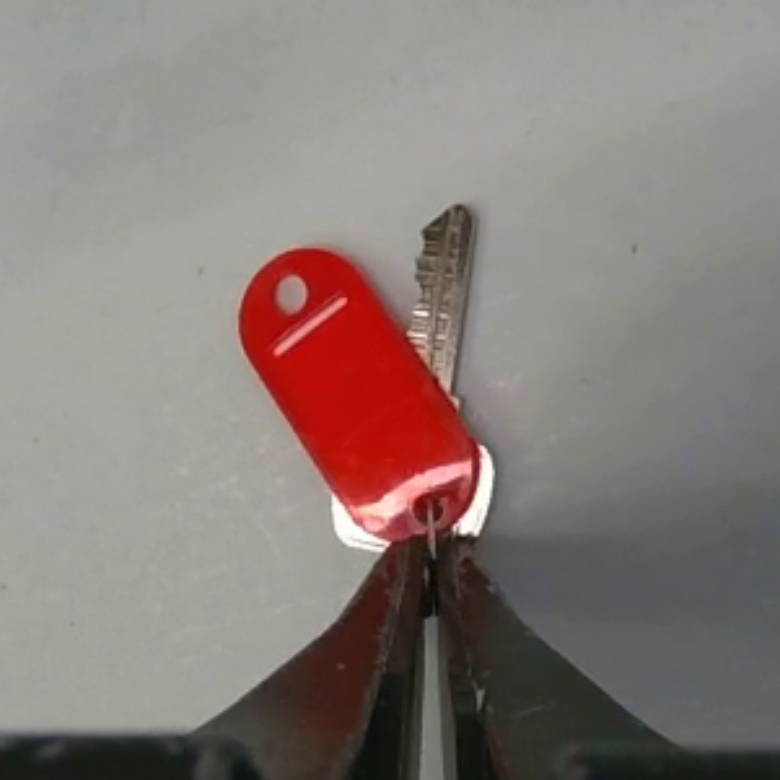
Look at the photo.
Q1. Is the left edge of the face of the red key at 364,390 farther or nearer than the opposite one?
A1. Farther

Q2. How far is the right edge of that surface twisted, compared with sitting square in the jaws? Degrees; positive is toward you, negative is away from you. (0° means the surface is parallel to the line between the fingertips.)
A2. 14

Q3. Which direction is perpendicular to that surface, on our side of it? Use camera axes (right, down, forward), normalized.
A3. x=-0.29, y=-0.07, z=-0.96

